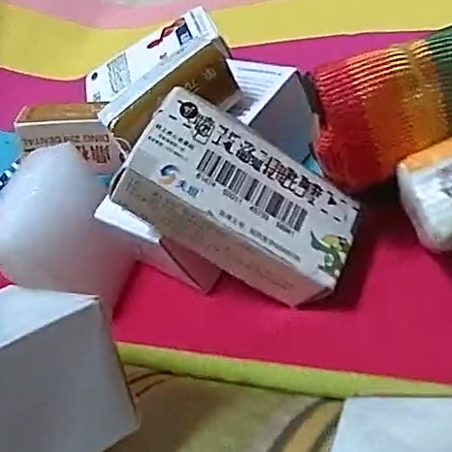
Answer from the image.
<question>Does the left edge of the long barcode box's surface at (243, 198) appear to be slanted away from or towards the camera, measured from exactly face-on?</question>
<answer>Towards.</answer>
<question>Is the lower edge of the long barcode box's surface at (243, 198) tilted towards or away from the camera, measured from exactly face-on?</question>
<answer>Towards.</answer>
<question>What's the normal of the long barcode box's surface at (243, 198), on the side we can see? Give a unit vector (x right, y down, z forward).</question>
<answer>[0.32, -0.31, -0.90]</answer>
